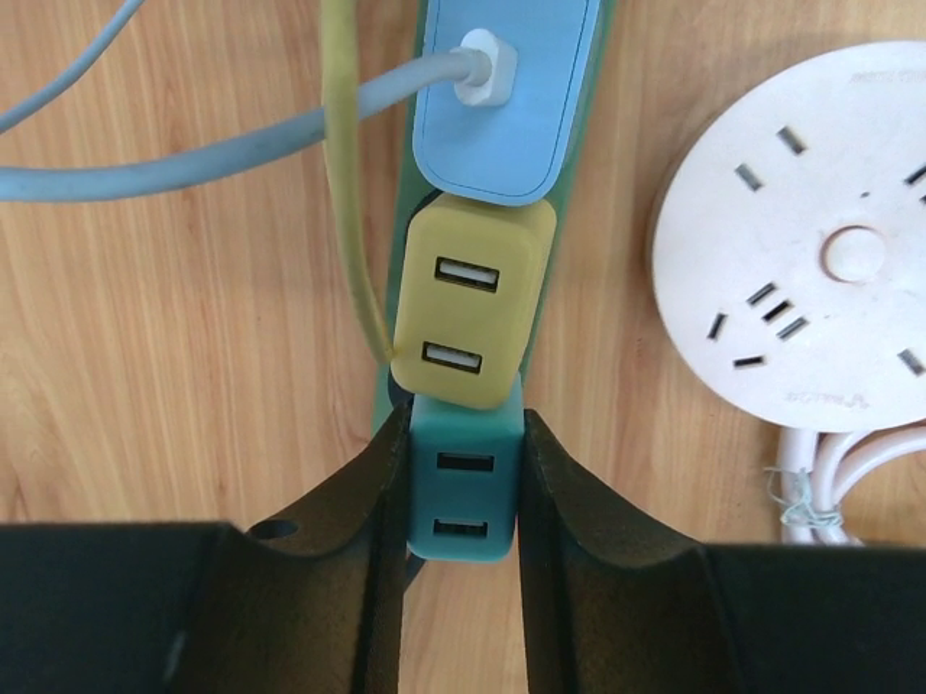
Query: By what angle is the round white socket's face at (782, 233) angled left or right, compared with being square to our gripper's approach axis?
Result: 16 degrees left.
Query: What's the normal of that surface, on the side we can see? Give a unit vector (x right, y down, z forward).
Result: (-0.26, 0.27, -0.93)
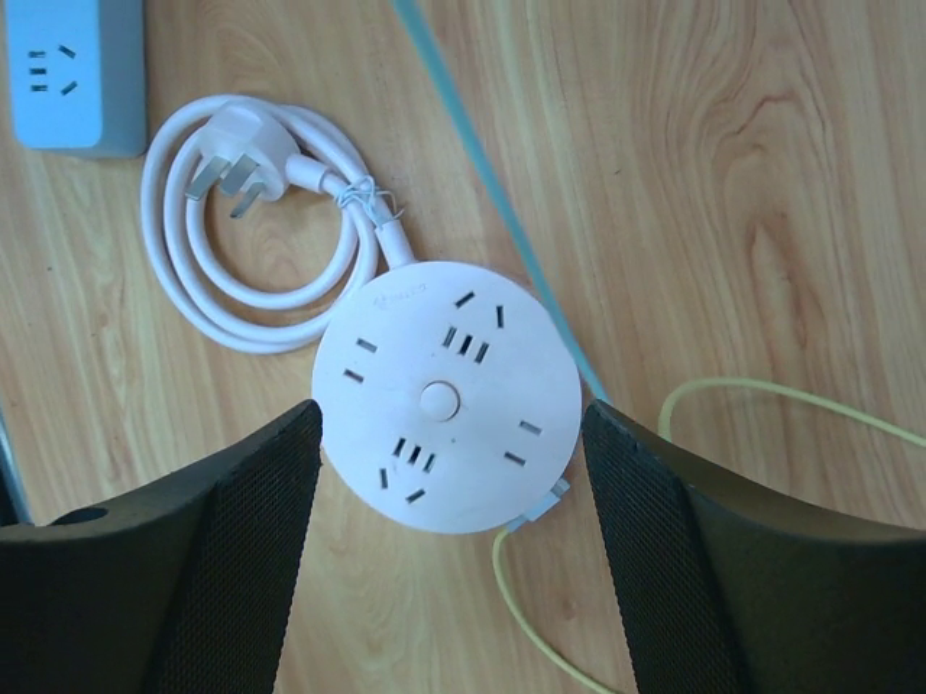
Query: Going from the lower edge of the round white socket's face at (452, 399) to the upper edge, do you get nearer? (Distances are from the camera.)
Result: Yes.
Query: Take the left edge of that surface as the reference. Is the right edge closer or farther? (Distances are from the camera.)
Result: Closer.
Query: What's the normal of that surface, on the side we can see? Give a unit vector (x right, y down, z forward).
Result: (-0.19, 0.11, -0.97)
